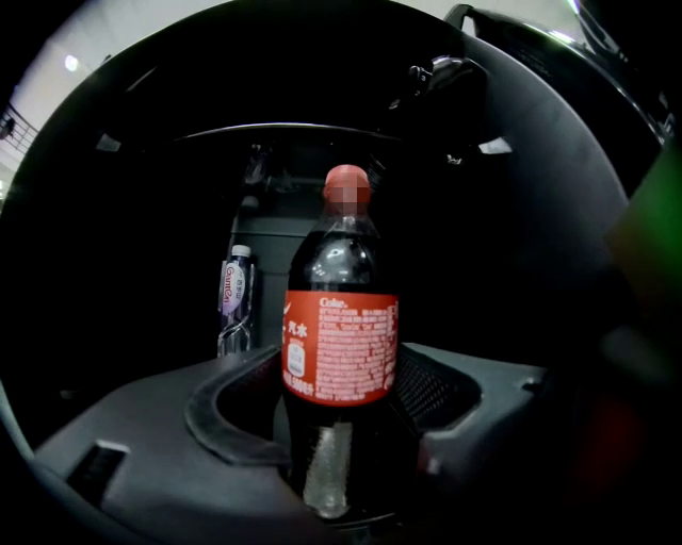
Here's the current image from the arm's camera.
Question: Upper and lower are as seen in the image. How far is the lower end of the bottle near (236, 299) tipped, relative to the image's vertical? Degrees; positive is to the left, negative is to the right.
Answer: 4

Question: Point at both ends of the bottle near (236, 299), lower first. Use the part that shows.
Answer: (235, 355) and (243, 245)

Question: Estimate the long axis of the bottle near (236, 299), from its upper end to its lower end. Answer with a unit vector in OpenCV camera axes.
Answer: (-0.05, 0.99, -0.13)

